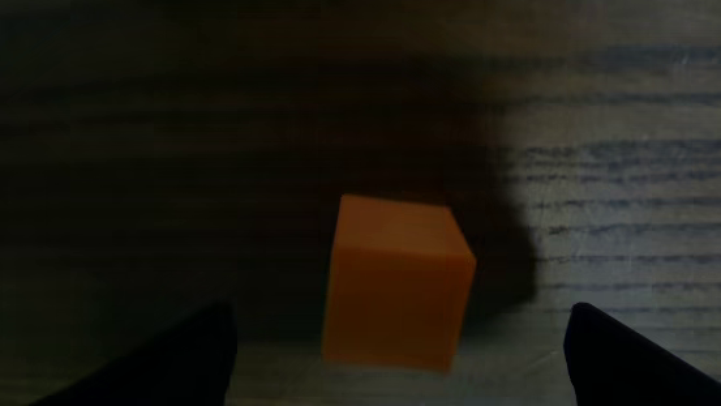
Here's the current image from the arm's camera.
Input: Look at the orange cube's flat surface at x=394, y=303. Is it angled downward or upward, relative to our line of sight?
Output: down
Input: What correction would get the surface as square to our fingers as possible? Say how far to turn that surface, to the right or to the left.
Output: turn it left by 7°
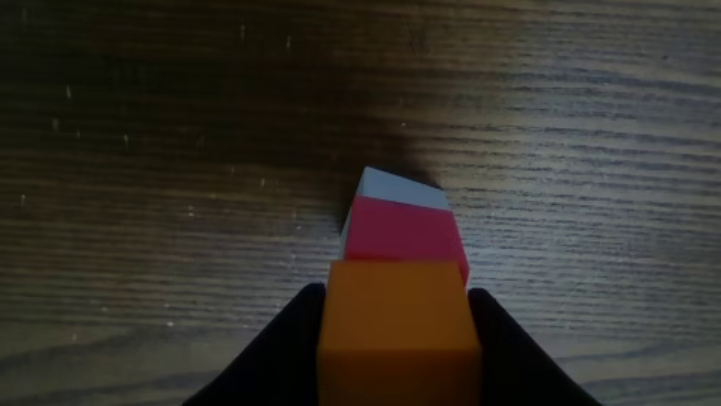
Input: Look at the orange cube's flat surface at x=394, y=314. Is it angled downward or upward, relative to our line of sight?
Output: up
